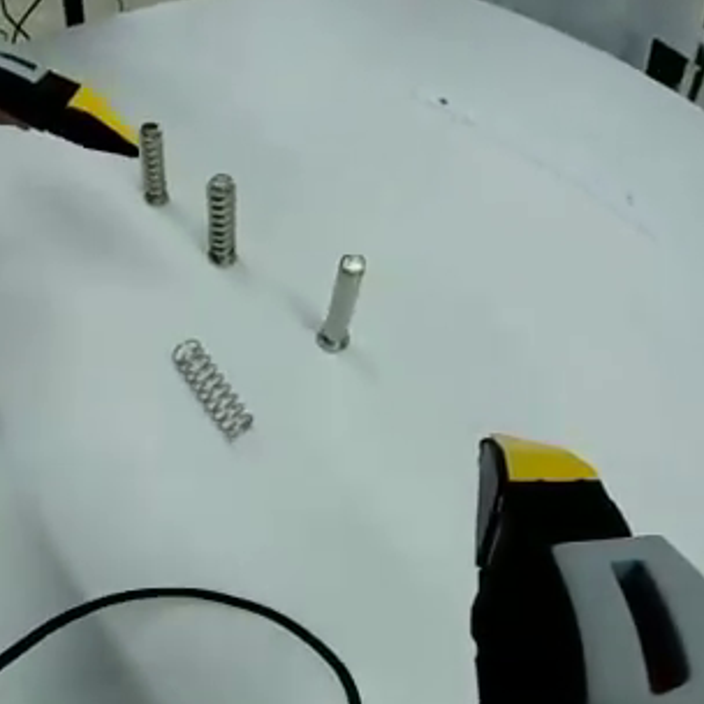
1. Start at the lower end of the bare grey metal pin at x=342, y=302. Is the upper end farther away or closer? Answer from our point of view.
closer
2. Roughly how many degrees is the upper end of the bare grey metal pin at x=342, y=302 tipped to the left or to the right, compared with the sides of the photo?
14 deg right
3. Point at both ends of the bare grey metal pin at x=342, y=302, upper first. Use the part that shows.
x=354, y=254 and x=329, y=351
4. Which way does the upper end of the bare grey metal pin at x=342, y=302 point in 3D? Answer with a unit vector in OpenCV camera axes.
[0.18, -0.55, -0.81]
